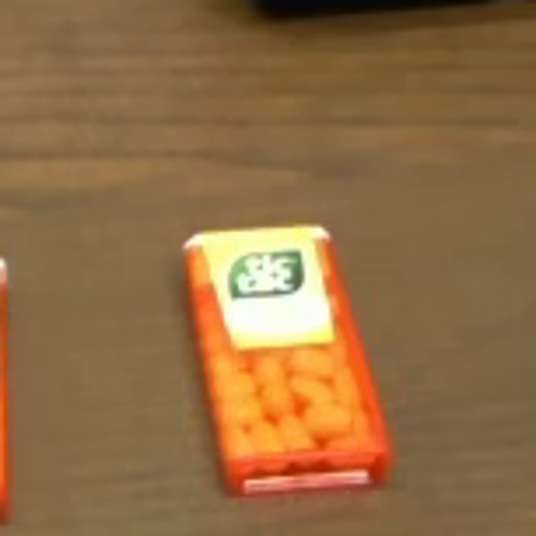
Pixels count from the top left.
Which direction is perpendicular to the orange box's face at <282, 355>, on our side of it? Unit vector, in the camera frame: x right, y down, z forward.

x=0.11, y=-0.59, z=-0.80

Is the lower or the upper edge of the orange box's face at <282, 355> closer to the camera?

lower

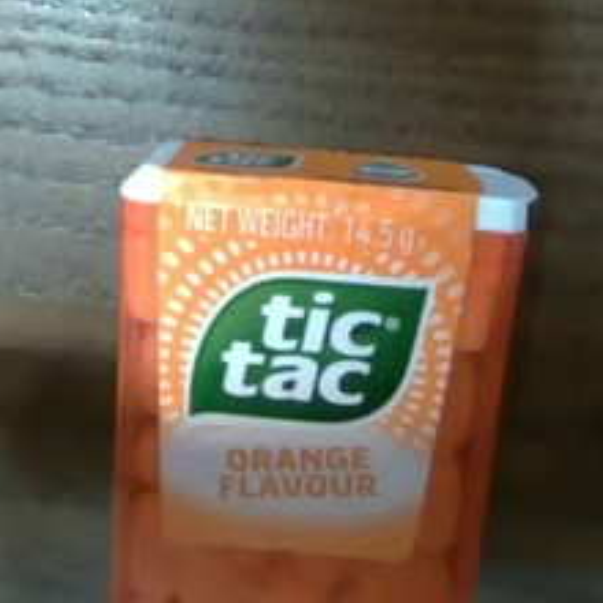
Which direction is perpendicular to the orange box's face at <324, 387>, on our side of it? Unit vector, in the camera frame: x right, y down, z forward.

x=0.00, y=0.38, z=-0.93

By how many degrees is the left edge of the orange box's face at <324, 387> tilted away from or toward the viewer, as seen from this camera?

2° toward

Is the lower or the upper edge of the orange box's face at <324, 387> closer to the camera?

upper

